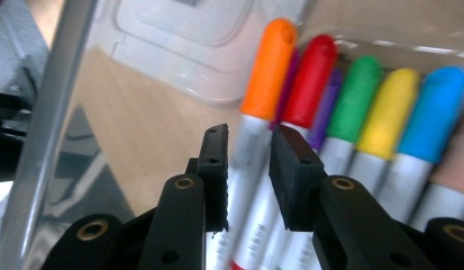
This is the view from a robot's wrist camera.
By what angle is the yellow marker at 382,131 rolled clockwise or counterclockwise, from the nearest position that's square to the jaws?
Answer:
20° clockwise
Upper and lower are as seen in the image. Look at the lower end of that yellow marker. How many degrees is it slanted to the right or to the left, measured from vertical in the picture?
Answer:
21° to the left
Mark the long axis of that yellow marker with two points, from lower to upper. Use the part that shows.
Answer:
359,189 and 406,68
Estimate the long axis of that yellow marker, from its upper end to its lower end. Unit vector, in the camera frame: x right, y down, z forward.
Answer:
[-0.34, 0.94, 0.04]
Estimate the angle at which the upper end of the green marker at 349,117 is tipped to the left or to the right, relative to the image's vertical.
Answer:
21° to the right
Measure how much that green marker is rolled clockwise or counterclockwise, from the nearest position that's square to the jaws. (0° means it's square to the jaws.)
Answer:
20° clockwise
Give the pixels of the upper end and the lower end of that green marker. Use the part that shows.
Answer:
372,56 and 328,173
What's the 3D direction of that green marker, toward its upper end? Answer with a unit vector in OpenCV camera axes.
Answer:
[0.34, -0.94, -0.03]
